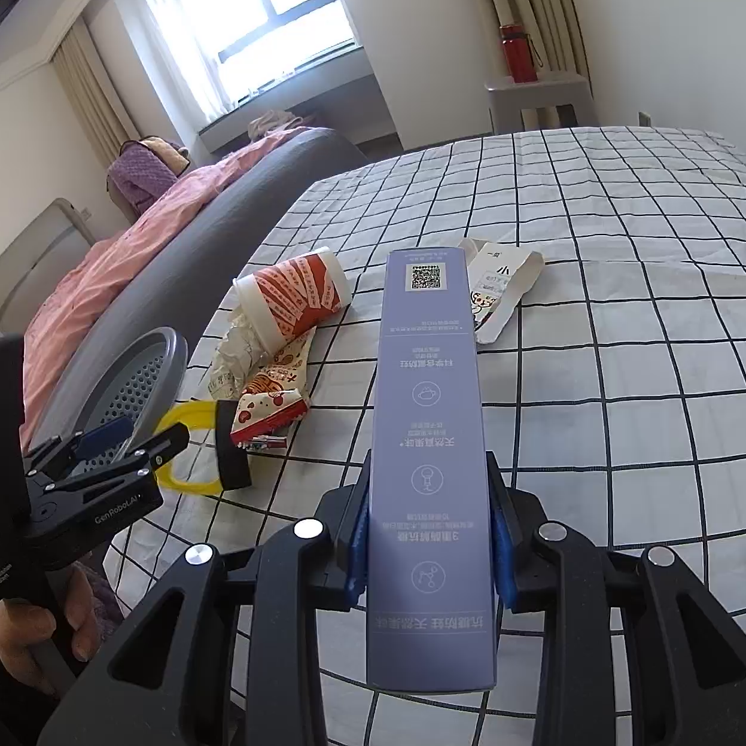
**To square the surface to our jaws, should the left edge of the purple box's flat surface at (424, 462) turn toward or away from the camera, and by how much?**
turn it toward the camera by 2 degrees

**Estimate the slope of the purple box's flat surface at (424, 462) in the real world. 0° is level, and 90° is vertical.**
17 degrees

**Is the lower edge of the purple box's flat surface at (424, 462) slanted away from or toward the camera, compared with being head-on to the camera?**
toward the camera

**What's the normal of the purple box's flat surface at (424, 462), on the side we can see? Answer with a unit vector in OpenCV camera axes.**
(-0.17, -0.51, -0.84)

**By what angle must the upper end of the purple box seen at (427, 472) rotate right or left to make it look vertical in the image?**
0 degrees

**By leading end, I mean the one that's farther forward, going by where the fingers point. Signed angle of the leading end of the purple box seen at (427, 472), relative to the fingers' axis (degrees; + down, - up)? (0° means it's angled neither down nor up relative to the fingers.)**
-44

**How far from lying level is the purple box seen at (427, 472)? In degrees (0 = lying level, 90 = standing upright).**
8 degrees

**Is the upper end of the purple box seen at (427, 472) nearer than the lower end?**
no

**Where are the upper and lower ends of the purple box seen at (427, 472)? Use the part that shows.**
(427, 247) and (427, 693)

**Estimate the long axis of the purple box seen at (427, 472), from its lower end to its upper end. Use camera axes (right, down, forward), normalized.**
(0.08, -0.86, 0.51)

